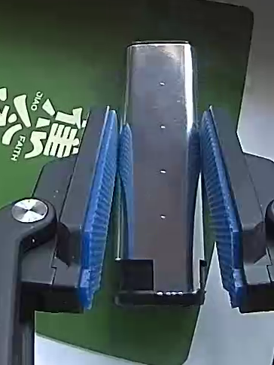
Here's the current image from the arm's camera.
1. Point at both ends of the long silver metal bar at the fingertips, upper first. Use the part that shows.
(x=165, y=41) and (x=157, y=305)
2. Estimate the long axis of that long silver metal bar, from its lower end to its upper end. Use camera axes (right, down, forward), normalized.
(0.05, -0.97, 0.24)
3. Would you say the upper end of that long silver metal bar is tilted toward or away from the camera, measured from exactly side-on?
away from the camera
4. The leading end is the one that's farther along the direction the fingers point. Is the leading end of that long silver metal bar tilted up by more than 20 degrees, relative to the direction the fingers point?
yes
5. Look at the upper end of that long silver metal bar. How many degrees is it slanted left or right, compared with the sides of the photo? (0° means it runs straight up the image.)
2 degrees right
